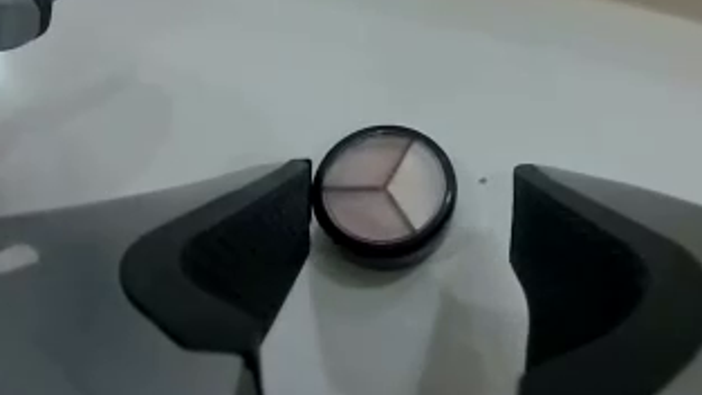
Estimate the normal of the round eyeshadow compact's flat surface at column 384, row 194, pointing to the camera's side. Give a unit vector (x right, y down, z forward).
x=-0.14, y=-0.38, z=-0.91
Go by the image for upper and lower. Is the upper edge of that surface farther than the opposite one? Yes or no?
Yes
